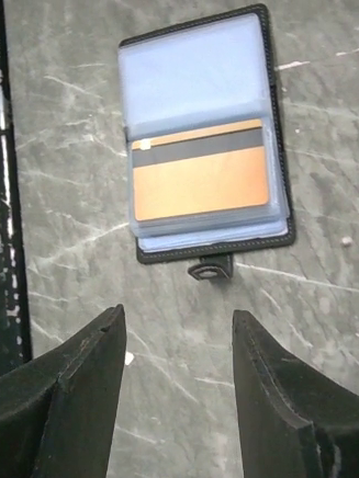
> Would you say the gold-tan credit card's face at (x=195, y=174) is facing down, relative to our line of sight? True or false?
false
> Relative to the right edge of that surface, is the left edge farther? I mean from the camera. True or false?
true
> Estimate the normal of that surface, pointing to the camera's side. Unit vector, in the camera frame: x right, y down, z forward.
x=-0.31, y=-0.16, z=-0.94
